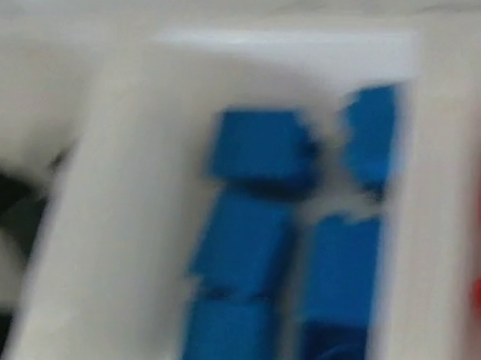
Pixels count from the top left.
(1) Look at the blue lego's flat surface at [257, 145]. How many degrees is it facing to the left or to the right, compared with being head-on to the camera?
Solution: 19° left.
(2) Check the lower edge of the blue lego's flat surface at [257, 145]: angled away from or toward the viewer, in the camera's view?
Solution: Toward.
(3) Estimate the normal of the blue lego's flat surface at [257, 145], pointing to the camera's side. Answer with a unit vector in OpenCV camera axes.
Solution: x=-0.33, y=-0.34, z=-0.88
